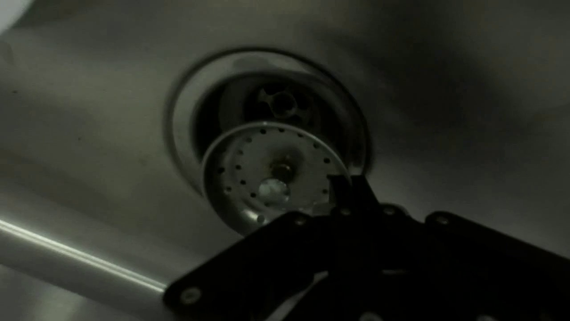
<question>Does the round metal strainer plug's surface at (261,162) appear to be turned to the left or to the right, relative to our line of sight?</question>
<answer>To the left</answer>
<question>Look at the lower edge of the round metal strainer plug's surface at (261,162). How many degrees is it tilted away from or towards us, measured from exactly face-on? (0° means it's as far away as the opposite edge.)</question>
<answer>30 degrees away from us</answer>
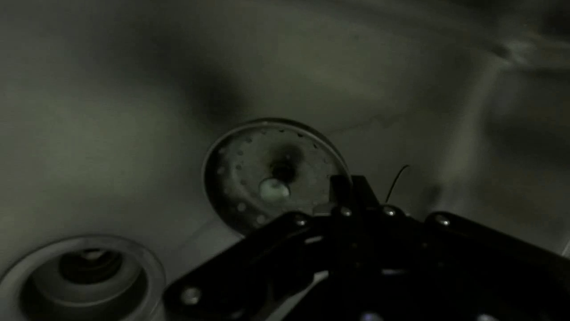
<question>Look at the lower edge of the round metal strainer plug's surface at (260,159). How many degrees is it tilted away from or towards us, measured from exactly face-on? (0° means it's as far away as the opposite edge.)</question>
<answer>20 degrees away from us</answer>
